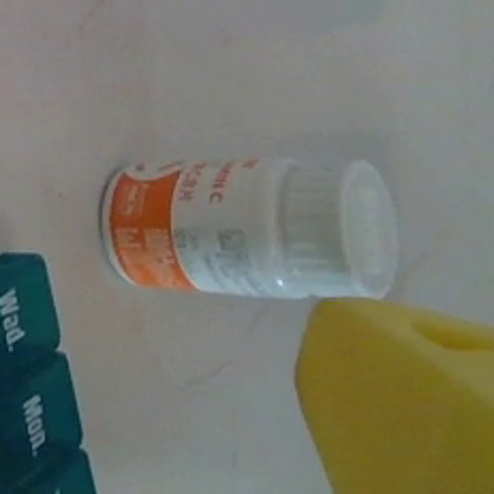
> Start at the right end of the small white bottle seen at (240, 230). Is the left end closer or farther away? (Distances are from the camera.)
Farther away
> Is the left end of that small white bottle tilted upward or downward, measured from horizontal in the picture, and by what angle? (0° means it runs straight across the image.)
Up by 2 deg
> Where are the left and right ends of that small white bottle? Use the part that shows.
(101, 225) and (397, 235)
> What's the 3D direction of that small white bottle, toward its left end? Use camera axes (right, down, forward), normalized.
x=-0.91, y=0.00, z=0.41
